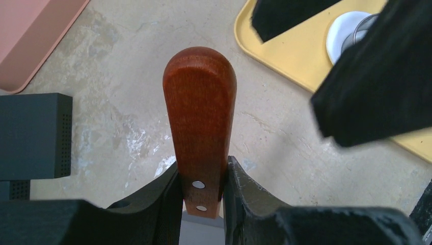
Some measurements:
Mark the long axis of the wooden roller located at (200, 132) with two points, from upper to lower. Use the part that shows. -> (199, 47) and (202, 219)
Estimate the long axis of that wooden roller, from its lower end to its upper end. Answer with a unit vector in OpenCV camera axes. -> (0.03, -0.72, -0.70)
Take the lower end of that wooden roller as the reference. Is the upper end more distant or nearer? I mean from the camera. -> Nearer.
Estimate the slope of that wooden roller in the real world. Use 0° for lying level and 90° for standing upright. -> 49°.
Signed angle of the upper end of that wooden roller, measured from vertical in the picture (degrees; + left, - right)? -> 1
